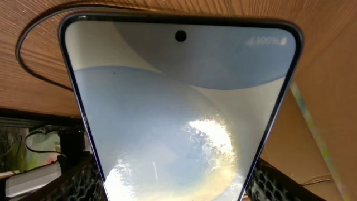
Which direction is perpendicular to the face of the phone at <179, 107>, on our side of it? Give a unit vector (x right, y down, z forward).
(-0.01, 0.50, -0.86)
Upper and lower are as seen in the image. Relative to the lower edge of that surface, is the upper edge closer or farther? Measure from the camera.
Closer
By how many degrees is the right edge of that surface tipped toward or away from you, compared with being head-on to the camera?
0°
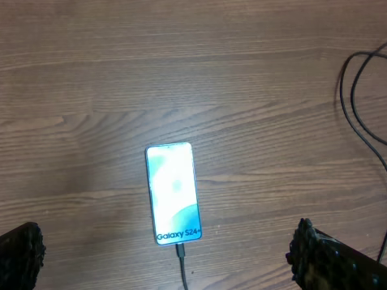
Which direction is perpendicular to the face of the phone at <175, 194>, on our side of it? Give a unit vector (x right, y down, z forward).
(0.23, -0.12, -0.97)
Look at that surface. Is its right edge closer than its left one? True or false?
False
